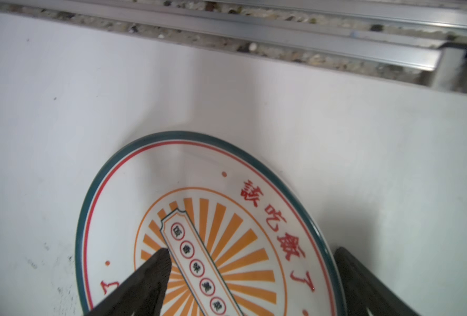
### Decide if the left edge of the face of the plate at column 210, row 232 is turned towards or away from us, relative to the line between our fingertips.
away from us

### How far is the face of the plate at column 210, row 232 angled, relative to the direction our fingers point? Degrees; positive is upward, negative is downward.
25

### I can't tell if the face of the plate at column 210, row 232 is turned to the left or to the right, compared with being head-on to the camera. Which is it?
to the left

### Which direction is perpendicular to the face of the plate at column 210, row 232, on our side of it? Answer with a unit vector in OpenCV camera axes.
[-0.40, 0.04, -0.92]

